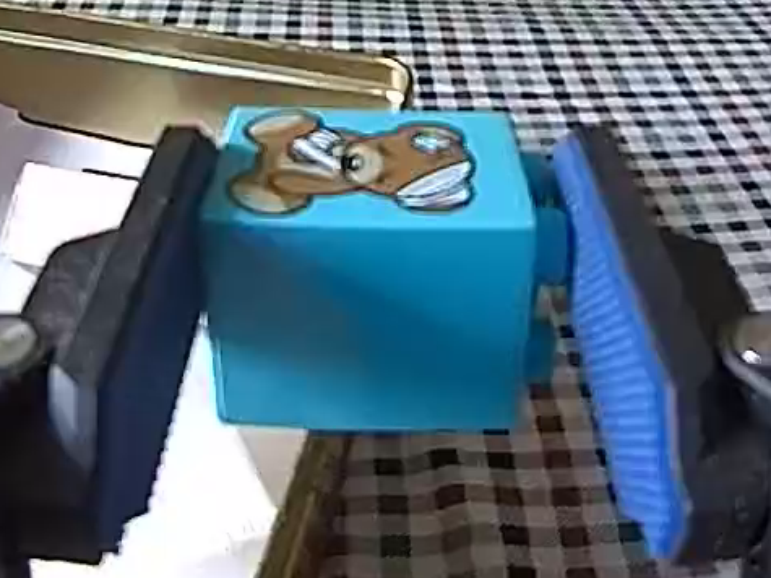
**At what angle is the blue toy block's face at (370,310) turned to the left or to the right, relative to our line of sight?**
4 degrees left

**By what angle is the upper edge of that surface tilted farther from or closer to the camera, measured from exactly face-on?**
36 degrees closer

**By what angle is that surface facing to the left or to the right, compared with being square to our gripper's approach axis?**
3 degrees left

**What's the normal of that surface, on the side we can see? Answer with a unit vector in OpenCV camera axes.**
x=-0.04, y=0.57, z=-0.82

